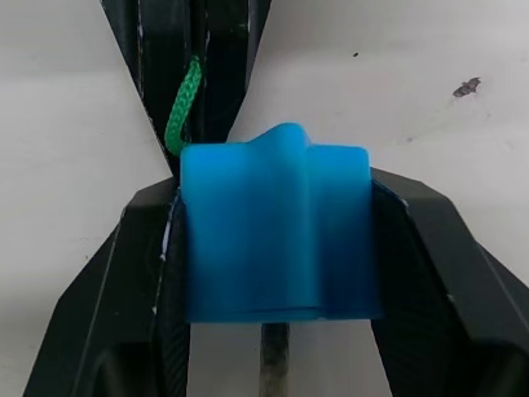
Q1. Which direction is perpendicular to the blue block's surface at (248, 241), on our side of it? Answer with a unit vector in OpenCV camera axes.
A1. x=-0.13, y=-0.15, z=-0.98

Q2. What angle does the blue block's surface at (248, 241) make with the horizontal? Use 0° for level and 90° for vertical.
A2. 15°

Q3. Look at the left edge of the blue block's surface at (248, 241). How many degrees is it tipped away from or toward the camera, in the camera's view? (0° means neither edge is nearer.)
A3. 9° away from the camera

